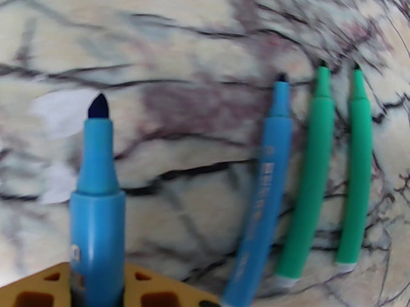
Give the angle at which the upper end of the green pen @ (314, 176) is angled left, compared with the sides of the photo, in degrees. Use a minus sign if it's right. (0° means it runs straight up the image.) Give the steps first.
Ends: upper (322, 60); lower (283, 286)
Result: -10
